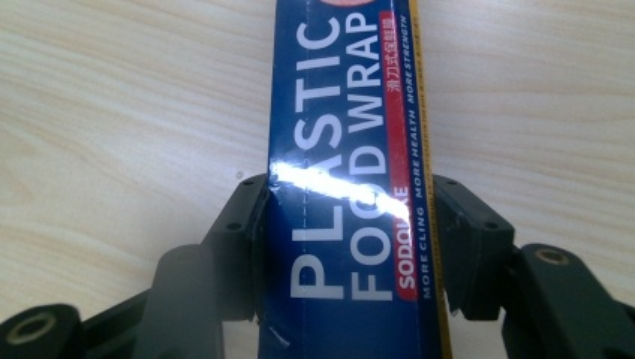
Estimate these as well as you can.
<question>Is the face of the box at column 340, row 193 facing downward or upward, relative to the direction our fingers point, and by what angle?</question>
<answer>Up by 39 deg.</answer>
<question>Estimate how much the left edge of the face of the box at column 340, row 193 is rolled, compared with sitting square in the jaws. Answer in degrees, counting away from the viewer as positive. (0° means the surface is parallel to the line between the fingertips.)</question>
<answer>12</answer>
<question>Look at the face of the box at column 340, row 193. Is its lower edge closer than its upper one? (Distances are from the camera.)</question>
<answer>Yes.</answer>
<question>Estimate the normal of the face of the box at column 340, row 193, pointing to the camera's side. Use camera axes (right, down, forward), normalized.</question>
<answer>x=-0.19, y=-0.35, z=-0.92</answer>
